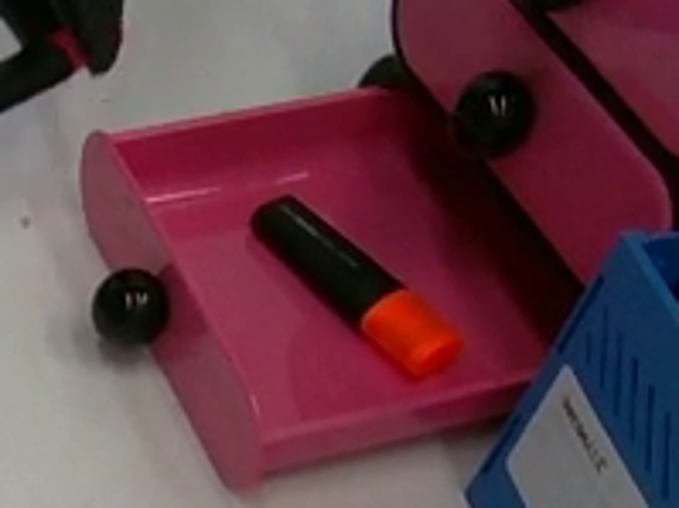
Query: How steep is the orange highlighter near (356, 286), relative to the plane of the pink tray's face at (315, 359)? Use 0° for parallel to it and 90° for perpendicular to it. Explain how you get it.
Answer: Ends: left (263, 204); right (448, 367)
Axis, right to left (right, down, forward): x=-0.66, y=-0.57, z=0.50
Other normal: x=0.23, y=-0.76, z=-0.61
Result: 2°
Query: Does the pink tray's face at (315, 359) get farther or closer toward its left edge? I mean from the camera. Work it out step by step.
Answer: Normal (right, down, forward): x=0.23, y=-0.76, z=-0.61
Result: closer
